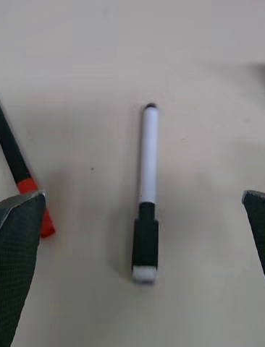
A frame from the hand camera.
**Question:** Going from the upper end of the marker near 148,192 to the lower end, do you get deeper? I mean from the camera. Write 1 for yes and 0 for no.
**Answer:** 0

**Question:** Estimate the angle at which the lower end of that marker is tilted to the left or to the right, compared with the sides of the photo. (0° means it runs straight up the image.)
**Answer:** Left by 2°

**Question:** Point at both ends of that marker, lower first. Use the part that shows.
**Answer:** 144,283 and 151,103

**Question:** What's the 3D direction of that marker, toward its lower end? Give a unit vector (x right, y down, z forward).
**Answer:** x=-0.06, y=0.84, z=-0.54

